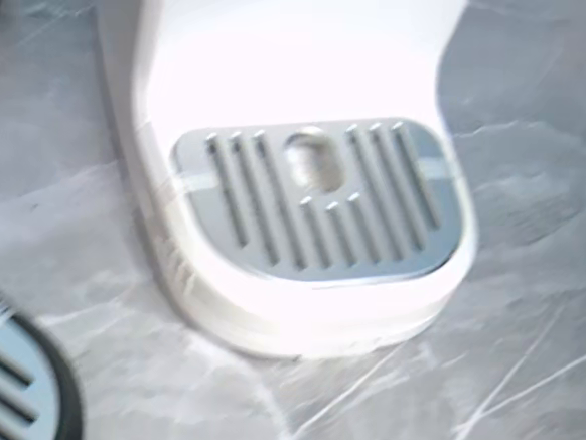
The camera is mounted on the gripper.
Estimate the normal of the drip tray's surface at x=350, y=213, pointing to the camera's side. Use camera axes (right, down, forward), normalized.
(0.29, -0.71, -0.64)
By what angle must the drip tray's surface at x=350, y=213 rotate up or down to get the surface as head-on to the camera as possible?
turn it 49 degrees down
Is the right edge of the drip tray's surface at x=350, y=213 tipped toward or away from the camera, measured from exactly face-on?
away
